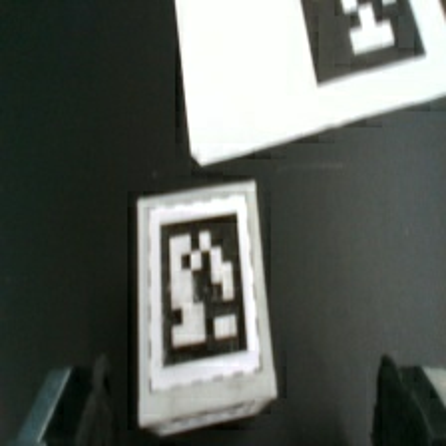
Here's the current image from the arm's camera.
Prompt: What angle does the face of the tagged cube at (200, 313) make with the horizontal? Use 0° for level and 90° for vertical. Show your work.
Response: Normal (right, down, forward): x=0.04, y=-0.40, z=-0.91
Up: x=0.03, y=-0.41, z=-0.91
Result: 1°.

